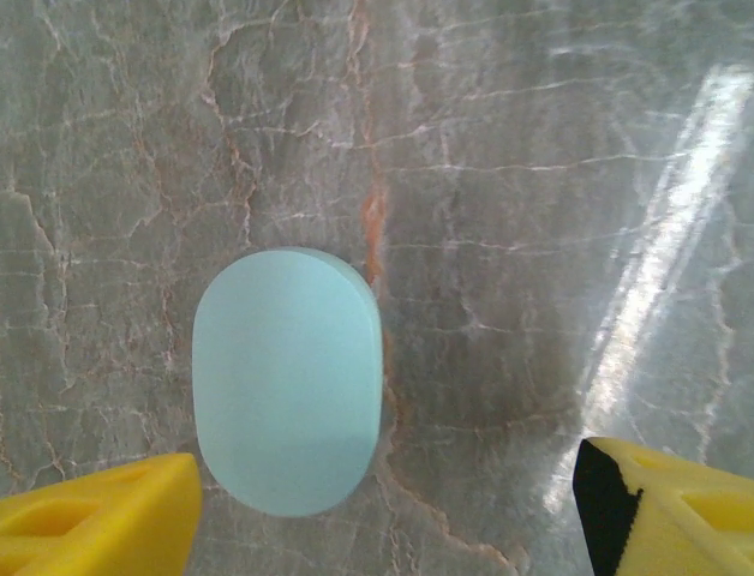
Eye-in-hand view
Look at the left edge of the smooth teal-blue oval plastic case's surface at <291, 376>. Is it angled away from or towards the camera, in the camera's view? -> away from the camera
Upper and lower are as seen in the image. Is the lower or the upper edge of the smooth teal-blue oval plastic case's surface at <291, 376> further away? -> the lower edge
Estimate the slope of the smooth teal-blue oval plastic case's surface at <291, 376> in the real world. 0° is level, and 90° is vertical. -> 1 degree
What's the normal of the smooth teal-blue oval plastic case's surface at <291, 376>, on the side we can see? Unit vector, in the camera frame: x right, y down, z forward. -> x=-0.10, y=0.11, z=-0.99
